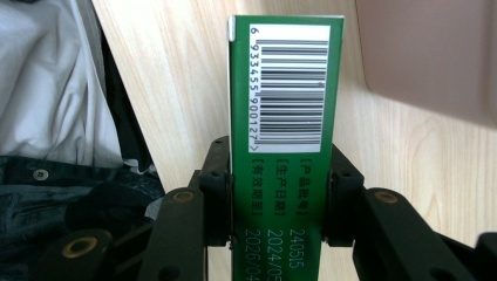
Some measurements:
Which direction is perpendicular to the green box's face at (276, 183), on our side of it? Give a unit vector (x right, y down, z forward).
x=0.03, y=0.27, z=-0.96
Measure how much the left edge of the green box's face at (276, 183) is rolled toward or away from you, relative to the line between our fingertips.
1° toward
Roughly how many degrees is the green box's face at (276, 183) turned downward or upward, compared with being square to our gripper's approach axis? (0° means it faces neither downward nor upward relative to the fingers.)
3° up
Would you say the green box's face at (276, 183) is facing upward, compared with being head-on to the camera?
No
